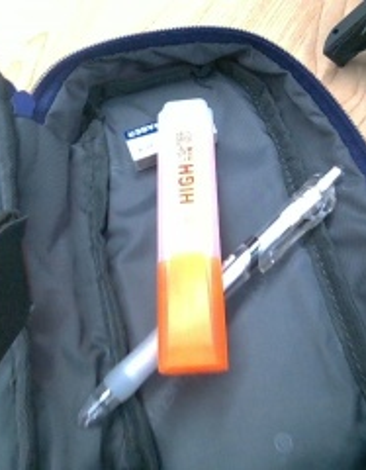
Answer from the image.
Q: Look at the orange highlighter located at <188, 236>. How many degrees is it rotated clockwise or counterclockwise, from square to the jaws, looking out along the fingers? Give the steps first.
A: Ends: upper <184, 99>; lower <191, 373>
Axis, lower to upper (right, down, forward): x=-0.02, y=-0.92, z=0.40
Fingers: x=0.03, y=-0.30, z=0.95
Result: 2 degrees counterclockwise
